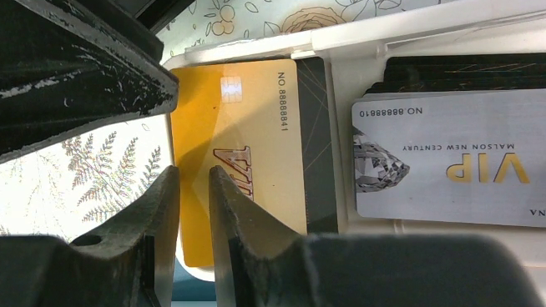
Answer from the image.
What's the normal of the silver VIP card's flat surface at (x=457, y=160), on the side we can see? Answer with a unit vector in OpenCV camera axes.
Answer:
x=-0.25, y=0.15, z=-0.96
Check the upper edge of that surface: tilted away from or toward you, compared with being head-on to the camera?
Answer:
toward
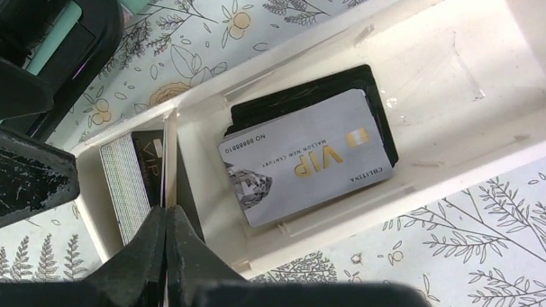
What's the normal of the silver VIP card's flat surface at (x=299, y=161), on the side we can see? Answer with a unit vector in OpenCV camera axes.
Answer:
x=0.07, y=-0.01, z=-1.00
